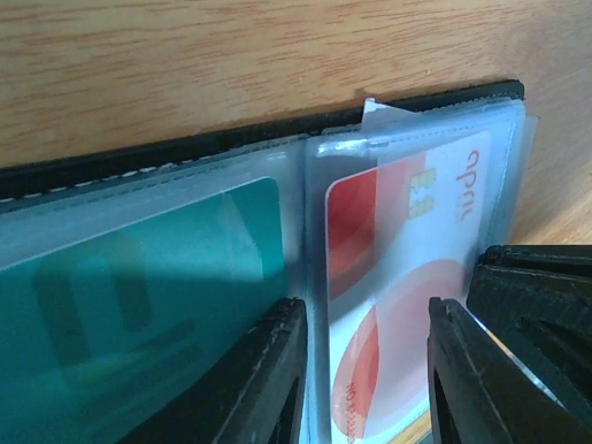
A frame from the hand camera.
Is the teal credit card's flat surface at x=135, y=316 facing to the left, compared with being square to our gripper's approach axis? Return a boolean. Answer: false
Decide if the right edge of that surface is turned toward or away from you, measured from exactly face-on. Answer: away
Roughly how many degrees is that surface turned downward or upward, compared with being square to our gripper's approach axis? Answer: 5 degrees up
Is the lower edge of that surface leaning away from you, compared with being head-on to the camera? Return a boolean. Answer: true
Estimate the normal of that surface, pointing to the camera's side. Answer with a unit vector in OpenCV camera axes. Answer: x=0.56, y=0.36, z=-0.75
